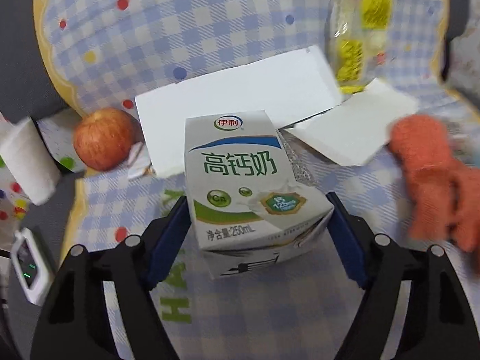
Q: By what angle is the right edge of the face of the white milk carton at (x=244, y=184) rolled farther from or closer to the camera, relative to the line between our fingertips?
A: 4 degrees farther
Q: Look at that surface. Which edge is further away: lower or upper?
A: Upper
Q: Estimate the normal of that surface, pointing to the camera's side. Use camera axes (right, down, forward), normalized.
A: (0.03, -0.68, -0.73)
